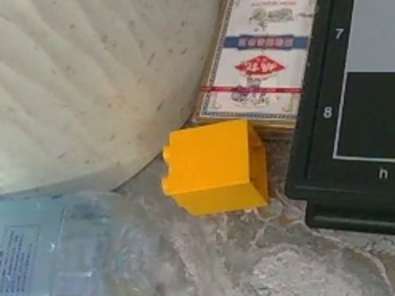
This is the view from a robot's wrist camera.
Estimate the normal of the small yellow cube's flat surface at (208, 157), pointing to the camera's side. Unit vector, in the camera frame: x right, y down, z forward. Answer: x=-0.38, y=-0.37, z=-0.85
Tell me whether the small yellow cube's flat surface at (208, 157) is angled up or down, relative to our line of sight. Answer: up
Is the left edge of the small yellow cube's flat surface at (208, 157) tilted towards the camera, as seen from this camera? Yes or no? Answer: no
